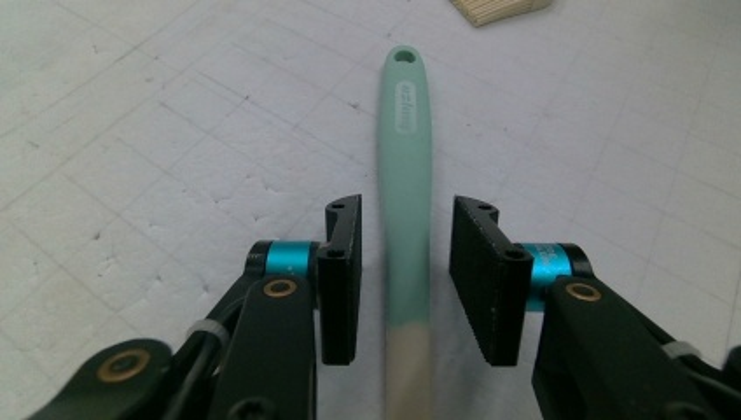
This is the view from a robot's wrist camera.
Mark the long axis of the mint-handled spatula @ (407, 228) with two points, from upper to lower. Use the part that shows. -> (404, 46) and (410, 419)
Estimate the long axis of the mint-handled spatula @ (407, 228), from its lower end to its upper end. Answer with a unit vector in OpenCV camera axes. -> x=0.03, y=-0.90, z=0.43
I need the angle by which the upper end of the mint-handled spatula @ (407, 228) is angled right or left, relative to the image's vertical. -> Left by 1 degree.
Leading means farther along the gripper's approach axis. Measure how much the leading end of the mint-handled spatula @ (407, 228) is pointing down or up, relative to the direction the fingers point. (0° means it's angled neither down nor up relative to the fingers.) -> Up by 47 degrees.
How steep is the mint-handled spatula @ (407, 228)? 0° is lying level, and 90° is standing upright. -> 3 degrees.
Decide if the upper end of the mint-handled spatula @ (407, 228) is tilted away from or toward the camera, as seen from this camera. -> Away.
